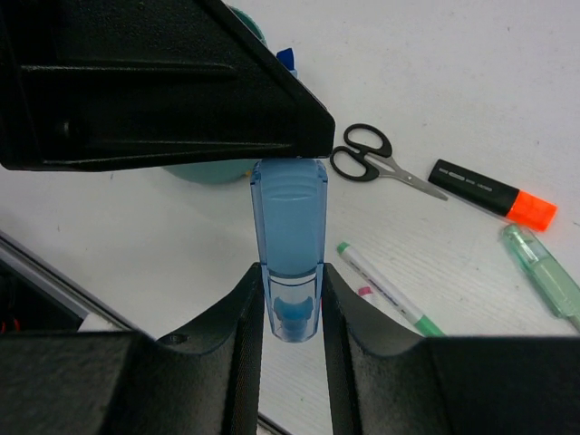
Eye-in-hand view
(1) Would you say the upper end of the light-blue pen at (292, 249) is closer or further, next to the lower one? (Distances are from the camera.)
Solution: closer
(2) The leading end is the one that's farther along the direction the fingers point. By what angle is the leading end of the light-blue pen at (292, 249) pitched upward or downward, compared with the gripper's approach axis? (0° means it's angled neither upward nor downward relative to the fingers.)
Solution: upward by 66°
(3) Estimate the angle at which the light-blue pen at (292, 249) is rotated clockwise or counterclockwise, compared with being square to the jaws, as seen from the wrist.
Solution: counterclockwise by 2°
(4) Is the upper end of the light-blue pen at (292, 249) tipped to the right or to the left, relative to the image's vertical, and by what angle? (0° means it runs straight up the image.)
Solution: to the left by 2°
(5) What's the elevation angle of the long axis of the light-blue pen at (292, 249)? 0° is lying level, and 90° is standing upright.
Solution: 41°
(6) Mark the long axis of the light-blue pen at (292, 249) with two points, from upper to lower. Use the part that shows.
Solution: (288, 159) and (296, 342)
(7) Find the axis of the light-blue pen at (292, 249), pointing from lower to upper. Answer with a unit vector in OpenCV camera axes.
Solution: [-0.04, -0.90, -0.43]
